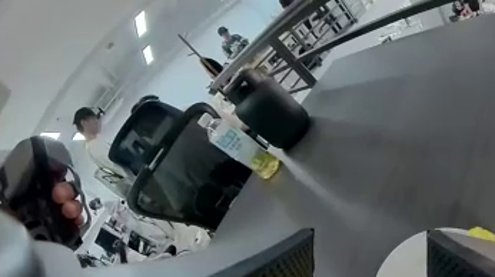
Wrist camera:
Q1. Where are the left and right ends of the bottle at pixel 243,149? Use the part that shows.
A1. 210,124 and 276,171

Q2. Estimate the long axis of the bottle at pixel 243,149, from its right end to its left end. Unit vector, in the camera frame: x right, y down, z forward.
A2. x=-0.75, y=-0.58, z=-0.32

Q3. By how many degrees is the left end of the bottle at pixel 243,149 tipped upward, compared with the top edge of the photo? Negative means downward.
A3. 36

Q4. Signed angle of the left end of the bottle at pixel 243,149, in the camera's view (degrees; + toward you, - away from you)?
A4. 20

